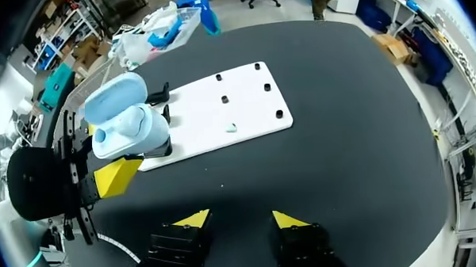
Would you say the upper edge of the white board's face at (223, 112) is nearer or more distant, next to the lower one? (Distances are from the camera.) More distant.
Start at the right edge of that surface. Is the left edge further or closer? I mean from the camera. Further.
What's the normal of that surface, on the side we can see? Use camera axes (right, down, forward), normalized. (-0.16, -0.39, -0.91)
